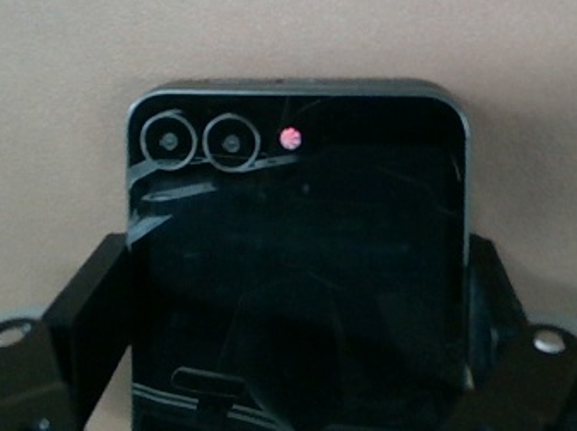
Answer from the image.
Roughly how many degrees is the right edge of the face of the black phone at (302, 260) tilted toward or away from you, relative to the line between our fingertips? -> toward me by 5 deg
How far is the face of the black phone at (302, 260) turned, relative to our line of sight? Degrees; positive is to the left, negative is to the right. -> 8
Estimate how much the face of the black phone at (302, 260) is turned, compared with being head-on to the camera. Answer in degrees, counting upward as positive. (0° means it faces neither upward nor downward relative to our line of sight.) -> -22
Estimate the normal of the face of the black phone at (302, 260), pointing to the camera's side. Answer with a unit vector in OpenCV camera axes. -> [-0.16, 0.31, -0.94]
